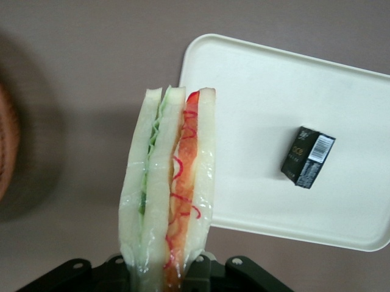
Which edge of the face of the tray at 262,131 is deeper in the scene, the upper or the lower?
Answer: Lower.
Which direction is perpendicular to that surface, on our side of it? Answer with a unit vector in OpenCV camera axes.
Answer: (0.03, 0.22, -0.98)
